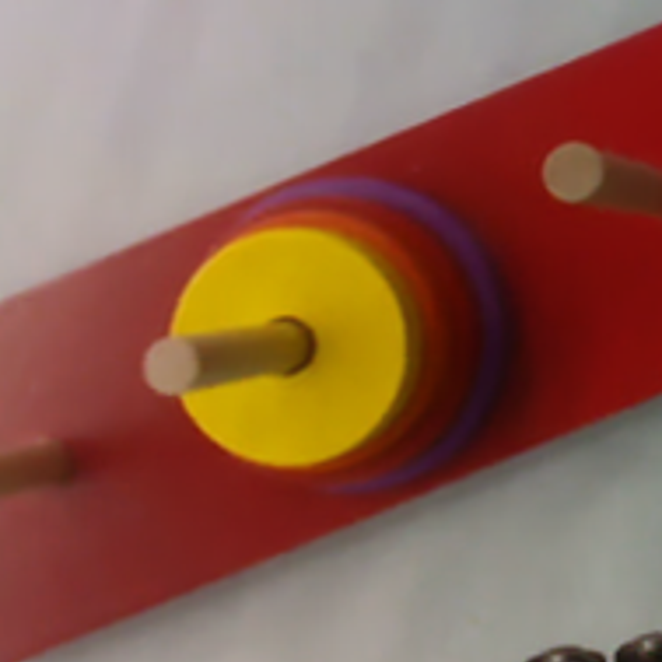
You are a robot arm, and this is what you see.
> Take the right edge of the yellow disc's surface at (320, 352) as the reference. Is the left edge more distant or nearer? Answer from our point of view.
More distant
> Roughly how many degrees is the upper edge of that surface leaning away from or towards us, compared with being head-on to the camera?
1° towards
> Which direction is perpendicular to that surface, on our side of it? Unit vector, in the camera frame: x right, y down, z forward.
x=-0.38, y=0.00, z=-0.92
